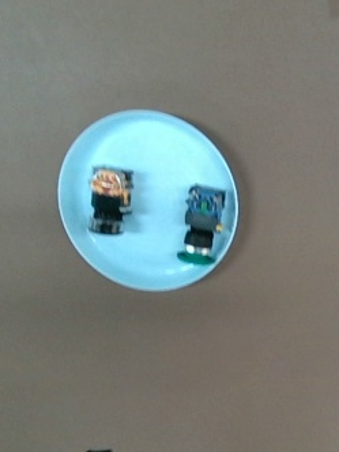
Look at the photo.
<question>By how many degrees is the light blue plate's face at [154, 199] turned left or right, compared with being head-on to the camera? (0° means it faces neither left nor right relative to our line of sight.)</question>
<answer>left by 17 degrees</answer>
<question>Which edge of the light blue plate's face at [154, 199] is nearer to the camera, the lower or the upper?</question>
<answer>upper</answer>
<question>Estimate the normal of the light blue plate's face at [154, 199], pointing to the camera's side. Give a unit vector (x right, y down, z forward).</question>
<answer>(-0.27, 0.22, -0.94)</answer>
